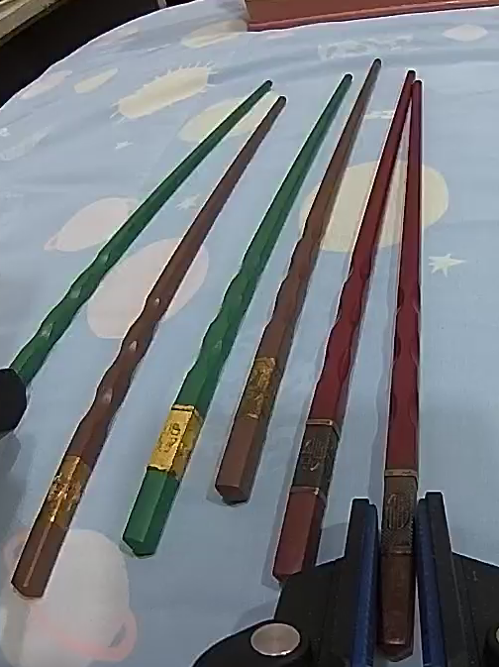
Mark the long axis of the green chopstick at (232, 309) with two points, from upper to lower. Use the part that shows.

(350, 74) and (135, 554)

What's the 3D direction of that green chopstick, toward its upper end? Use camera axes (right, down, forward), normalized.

[0.30, -0.73, 0.61]

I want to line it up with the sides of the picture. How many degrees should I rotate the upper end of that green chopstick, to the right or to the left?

Turn it 24° to the left

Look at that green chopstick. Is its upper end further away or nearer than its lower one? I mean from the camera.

Further away

